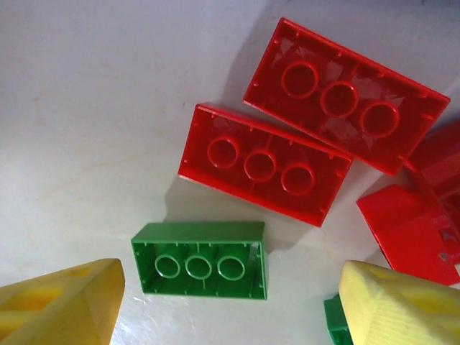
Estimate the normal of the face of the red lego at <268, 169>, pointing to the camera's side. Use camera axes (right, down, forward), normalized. (-0.17, 0.23, -0.96)
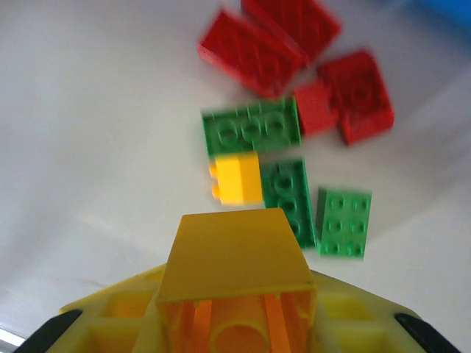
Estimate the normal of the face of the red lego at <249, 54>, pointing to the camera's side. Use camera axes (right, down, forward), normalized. (0.02, 0.07, -1.00)
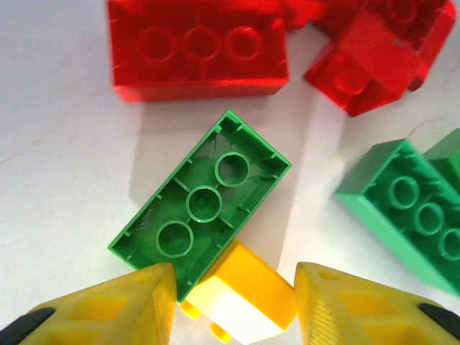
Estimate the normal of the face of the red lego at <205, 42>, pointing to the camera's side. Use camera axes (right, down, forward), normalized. (0.20, -0.07, -0.98)
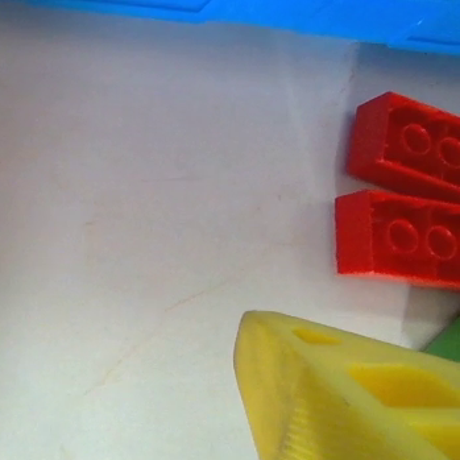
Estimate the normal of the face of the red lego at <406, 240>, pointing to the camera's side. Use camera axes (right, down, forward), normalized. (0.50, -0.19, -0.84)
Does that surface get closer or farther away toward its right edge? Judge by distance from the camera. farther away
